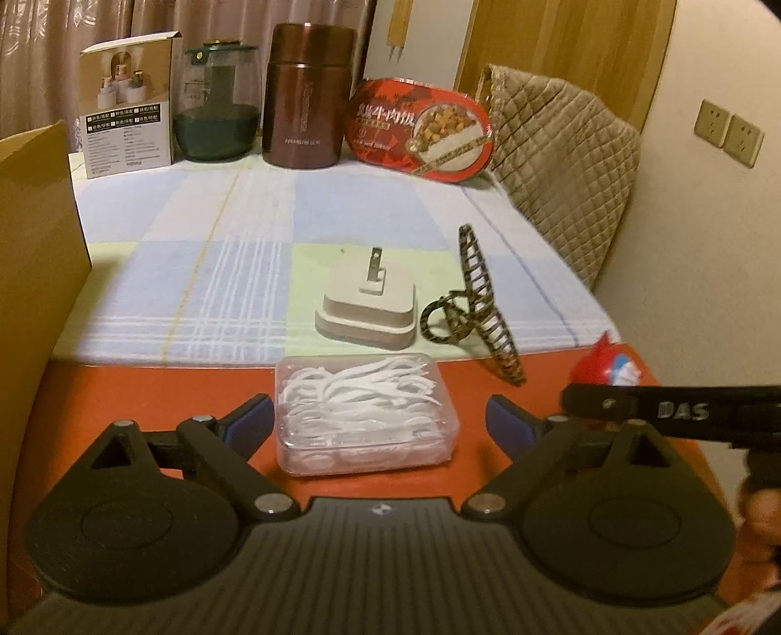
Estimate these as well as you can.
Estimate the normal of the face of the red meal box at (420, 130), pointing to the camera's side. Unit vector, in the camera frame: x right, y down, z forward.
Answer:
(-0.17, 0.40, -0.90)
